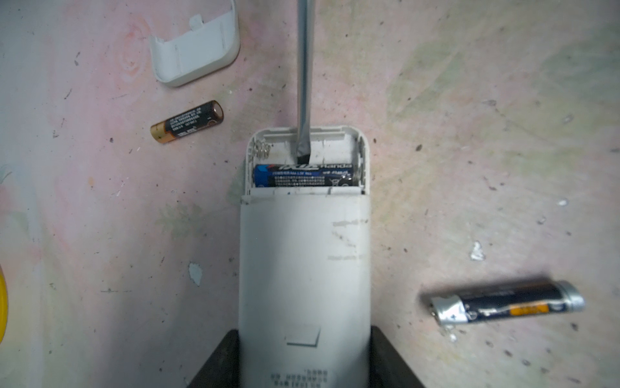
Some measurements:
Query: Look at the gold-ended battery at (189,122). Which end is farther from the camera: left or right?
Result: the left end
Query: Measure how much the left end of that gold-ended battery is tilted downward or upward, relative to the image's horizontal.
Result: 22° downward
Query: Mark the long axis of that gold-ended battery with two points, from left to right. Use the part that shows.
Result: (153,137) and (222,109)
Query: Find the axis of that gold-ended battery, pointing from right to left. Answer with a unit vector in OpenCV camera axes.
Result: x=-0.95, y=0.21, z=0.22
